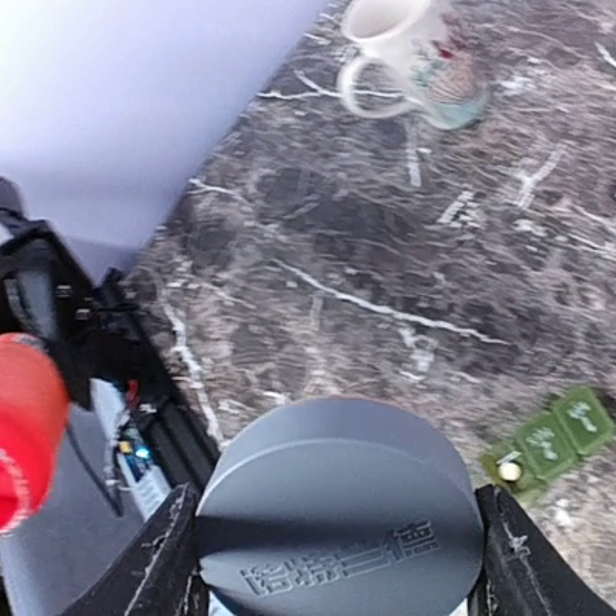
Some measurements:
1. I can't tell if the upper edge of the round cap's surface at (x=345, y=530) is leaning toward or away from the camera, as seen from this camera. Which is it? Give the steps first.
Normal (right, down, forward): (-0.08, 0.23, -0.97)
Result: Toward
